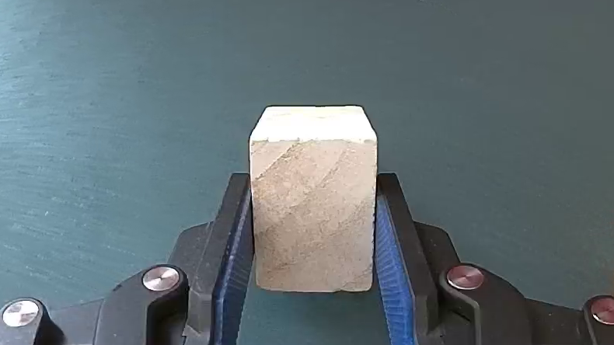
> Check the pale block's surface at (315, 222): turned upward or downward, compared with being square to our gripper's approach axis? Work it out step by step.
Normal (right, down, forward): [-0.03, 0.33, -0.94]
Fingers: [0.01, -0.48, 0.88]
Result: Up.
